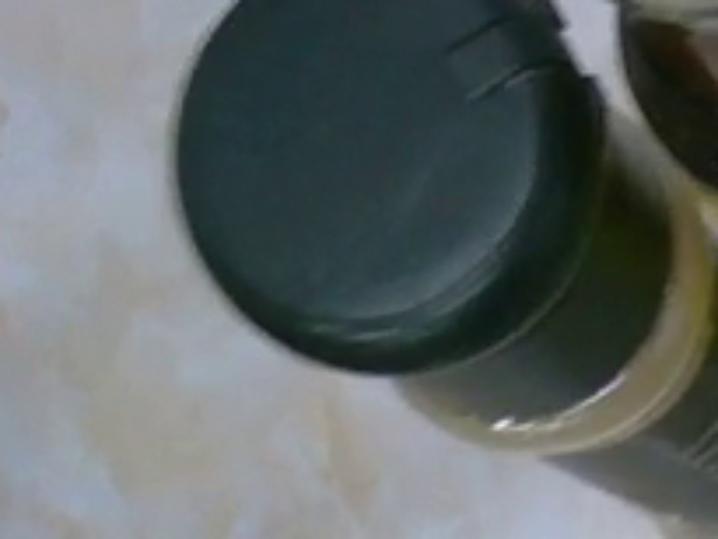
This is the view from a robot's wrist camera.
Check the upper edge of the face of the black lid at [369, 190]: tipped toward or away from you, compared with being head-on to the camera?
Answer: Away from me.
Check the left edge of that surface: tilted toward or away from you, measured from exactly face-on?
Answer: Away from me.
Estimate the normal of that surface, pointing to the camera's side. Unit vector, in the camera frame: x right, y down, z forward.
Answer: [-0.53, -0.32, -0.79]
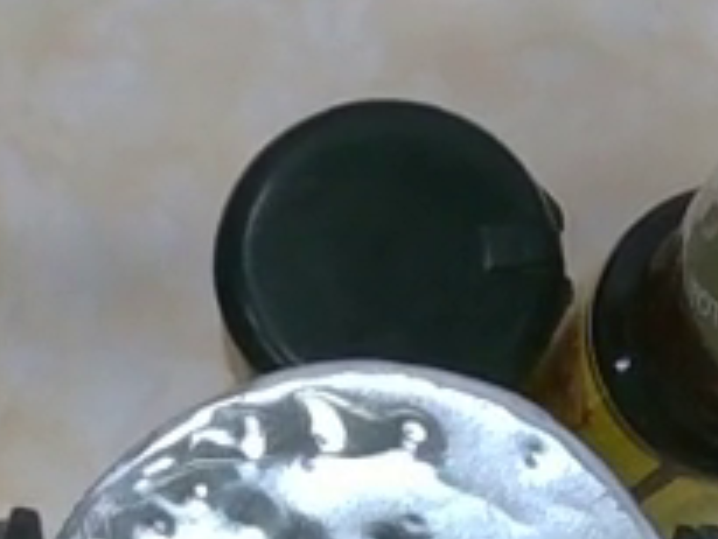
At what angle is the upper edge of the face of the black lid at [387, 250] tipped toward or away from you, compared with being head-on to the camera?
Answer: 20 deg away from me.
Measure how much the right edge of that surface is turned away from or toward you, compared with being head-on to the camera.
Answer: 5 deg away from me.
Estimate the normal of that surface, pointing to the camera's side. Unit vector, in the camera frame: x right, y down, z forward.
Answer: [0.07, -0.33, -0.94]
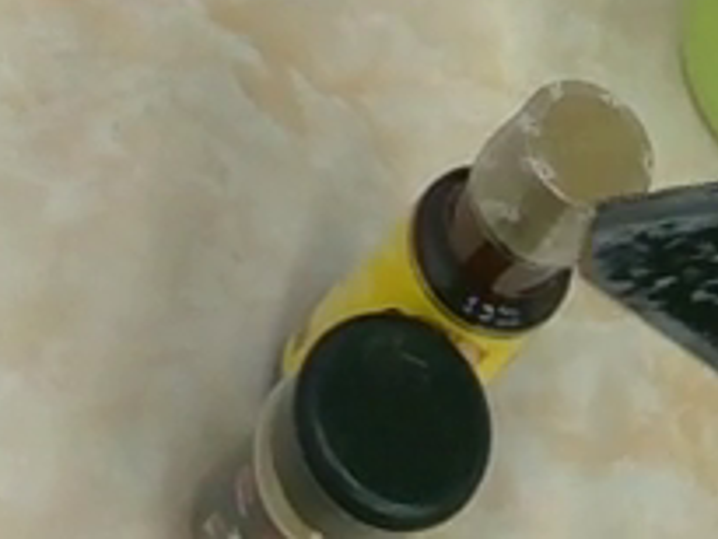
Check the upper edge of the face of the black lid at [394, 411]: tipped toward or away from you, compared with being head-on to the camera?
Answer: Away from me.
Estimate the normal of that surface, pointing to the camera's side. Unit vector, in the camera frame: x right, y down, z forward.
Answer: [0.31, -0.40, -0.86]
